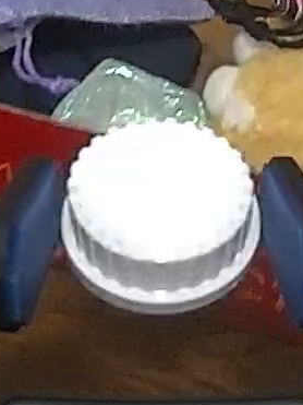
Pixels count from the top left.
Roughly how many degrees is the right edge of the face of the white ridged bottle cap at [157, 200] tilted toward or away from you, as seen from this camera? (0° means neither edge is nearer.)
1° toward
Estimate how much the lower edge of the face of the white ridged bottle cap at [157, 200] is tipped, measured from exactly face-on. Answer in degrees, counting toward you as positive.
38
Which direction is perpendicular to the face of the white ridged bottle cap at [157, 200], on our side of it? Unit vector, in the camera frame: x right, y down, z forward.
[-0.01, -0.61, -0.79]
